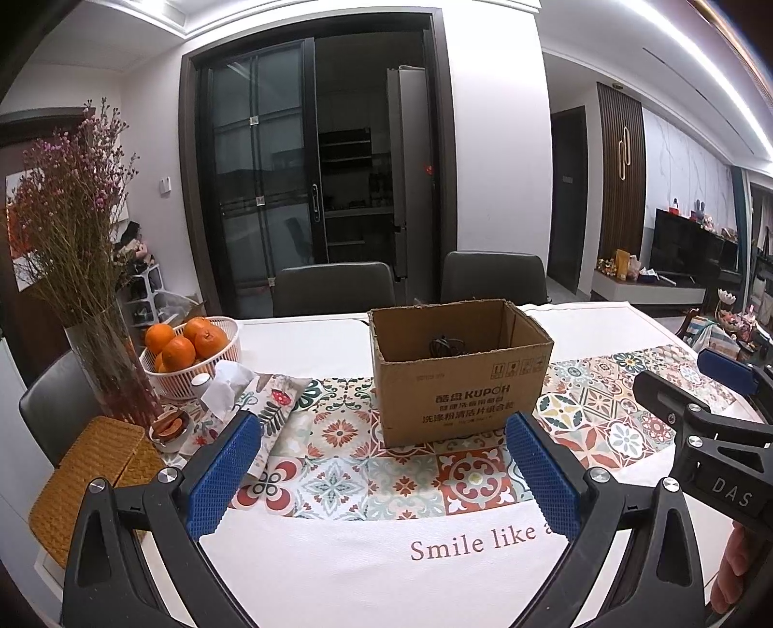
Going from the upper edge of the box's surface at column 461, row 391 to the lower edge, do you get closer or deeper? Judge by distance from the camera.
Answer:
Deeper.
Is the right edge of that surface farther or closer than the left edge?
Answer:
Farther.
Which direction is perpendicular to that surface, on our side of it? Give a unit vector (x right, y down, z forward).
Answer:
x=0.10, y=0.42, z=-0.90
